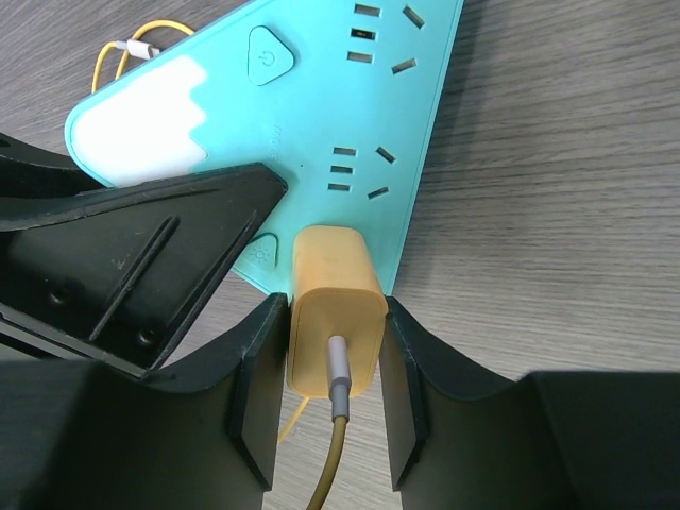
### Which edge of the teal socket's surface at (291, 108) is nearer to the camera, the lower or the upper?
Upper.

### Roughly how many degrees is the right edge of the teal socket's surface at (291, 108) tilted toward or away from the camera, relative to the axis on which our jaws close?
Away by 7°.

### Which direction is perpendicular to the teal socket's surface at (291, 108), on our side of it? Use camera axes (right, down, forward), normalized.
[0.12, 0.48, -0.87]

